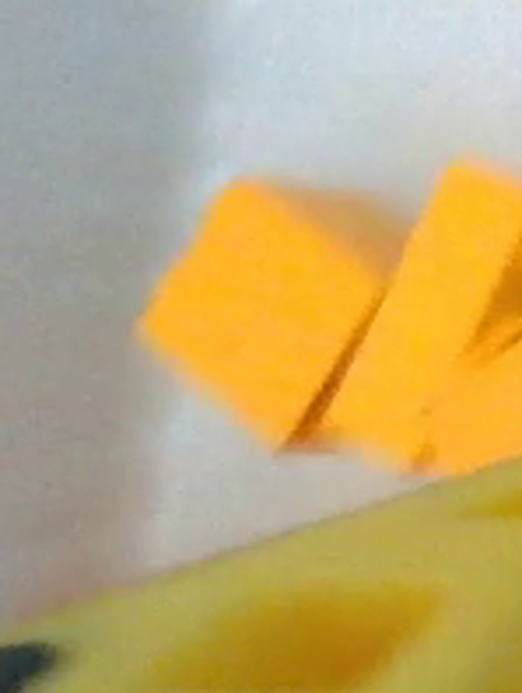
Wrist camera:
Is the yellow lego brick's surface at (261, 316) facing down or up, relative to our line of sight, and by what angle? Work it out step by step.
Normal (right, down, forward): [-0.67, -0.09, -0.74]
Result: Up by 8°.
